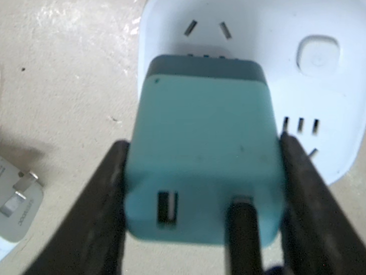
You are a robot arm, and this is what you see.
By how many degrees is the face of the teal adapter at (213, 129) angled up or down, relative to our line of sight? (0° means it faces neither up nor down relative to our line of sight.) 46° up
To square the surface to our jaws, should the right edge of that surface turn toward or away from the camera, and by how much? turn it 2° toward the camera
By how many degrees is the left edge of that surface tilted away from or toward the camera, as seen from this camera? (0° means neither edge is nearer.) 4° toward
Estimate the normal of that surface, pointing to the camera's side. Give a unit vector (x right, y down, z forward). x=0.01, y=-0.71, z=-0.70
